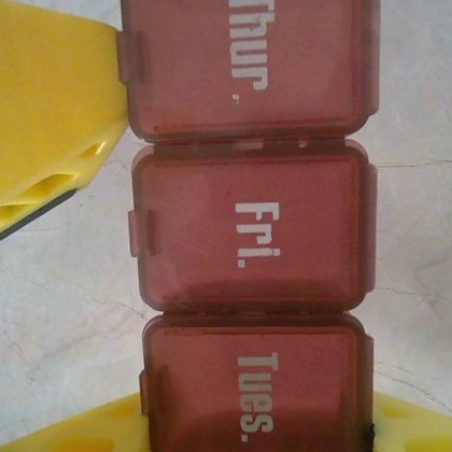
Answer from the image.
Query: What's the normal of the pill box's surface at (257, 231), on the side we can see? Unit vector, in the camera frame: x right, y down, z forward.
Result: [-0.17, 0.04, -0.98]
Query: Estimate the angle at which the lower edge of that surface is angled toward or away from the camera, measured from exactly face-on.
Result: 3° away
